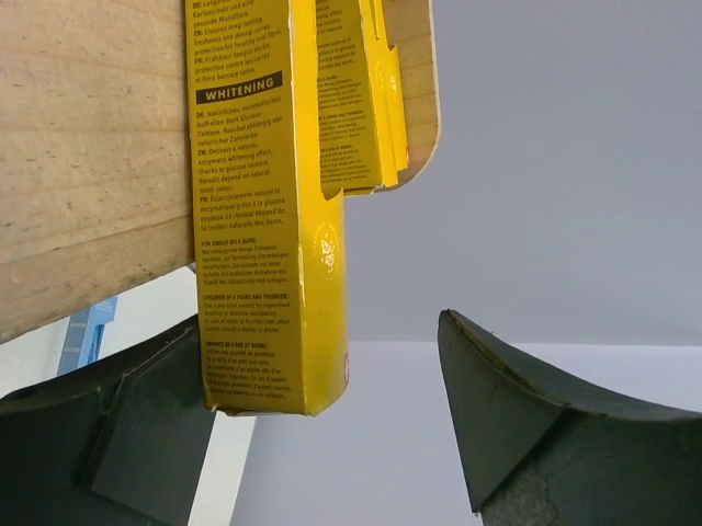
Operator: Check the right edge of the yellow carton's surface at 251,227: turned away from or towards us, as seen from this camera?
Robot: towards
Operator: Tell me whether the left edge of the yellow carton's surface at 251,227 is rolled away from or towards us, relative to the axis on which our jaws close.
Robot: away
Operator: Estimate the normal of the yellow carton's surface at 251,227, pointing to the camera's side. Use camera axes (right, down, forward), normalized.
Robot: x=-0.36, y=0.00, z=-0.93
